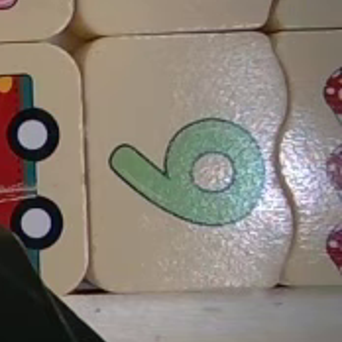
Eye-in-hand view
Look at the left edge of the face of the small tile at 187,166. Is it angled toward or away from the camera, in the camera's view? toward the camera
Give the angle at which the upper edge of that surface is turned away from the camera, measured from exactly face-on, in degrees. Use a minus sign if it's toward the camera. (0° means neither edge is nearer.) -3
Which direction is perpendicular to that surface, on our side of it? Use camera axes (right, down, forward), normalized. [0.50, 0.05, -0.87]
